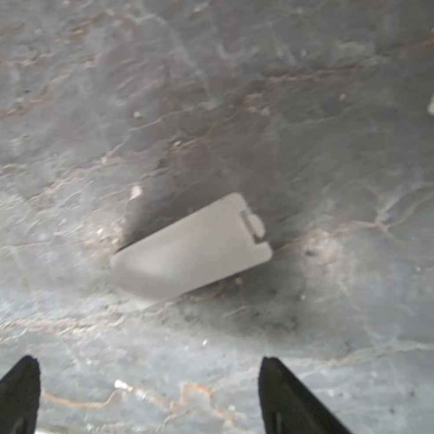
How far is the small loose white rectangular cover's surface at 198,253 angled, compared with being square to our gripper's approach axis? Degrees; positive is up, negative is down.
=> 7
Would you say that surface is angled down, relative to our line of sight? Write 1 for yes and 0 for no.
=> 1
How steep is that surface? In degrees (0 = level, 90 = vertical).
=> 7°
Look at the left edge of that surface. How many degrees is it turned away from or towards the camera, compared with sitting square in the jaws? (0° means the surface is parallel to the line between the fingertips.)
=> away from the camera by 22°
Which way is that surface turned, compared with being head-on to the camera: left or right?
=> left
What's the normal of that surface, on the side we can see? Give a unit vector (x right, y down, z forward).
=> [-0.16, 0.35, -0.92]
